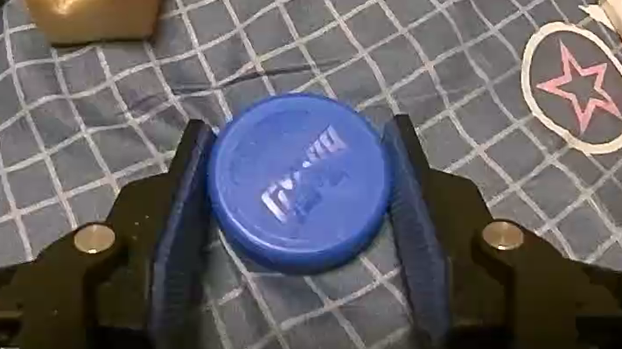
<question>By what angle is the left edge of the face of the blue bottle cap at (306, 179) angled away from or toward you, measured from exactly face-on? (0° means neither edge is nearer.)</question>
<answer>toward me by 2°</answer>
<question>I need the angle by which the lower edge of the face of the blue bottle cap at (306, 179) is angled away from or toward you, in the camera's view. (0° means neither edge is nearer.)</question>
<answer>toward me by 16°</answer>
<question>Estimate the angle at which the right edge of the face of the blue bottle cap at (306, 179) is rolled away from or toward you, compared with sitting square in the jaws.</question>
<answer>away from me by 1°</answer>
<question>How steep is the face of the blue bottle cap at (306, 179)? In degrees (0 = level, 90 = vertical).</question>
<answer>2°</answer>
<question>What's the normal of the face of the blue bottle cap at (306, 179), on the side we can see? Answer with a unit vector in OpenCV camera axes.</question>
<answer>[0.04, -0.28, -0.96]</answer>
